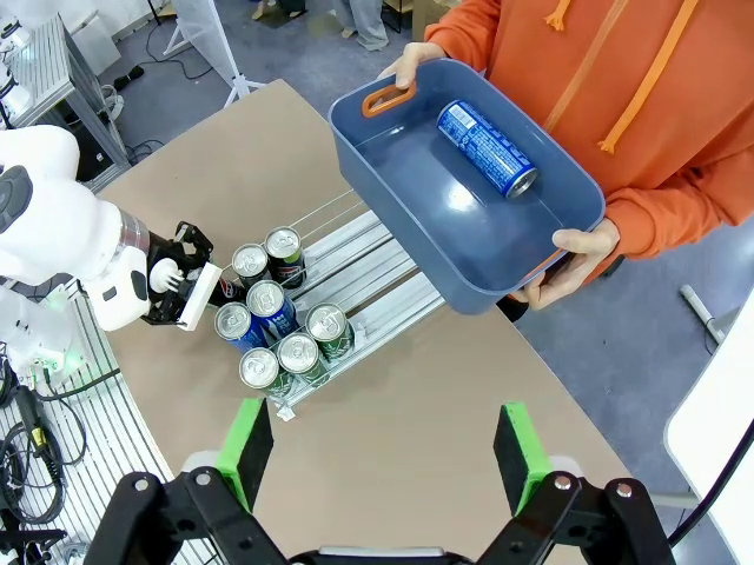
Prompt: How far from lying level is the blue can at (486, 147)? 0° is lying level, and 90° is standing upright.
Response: 5 degrees

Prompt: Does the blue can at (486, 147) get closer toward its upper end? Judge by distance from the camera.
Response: No

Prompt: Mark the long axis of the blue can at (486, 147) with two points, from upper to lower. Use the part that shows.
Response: (446, 105) and (523, 191)

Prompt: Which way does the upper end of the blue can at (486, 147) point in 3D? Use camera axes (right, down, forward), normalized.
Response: [-0.55, -0.80, 0.23]

